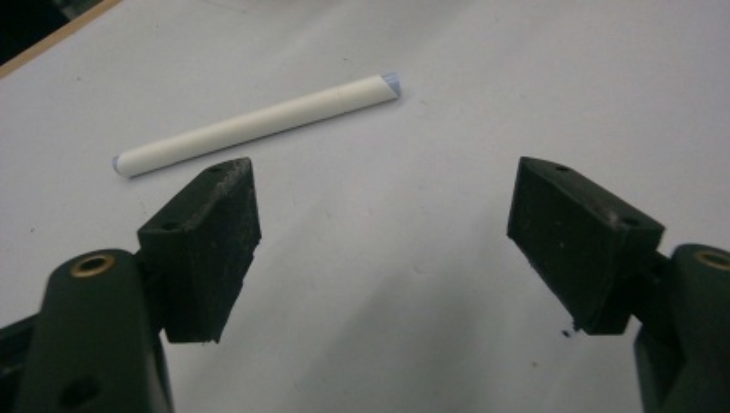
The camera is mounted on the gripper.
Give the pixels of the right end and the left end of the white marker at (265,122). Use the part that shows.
(398,82) and (114,168)

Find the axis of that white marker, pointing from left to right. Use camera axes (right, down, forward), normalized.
x=0.96, y=-0.26, z=-0.08

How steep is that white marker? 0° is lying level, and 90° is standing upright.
0 deg

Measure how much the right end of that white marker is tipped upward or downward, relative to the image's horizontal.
up by 17 deg

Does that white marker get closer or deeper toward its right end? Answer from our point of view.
closer

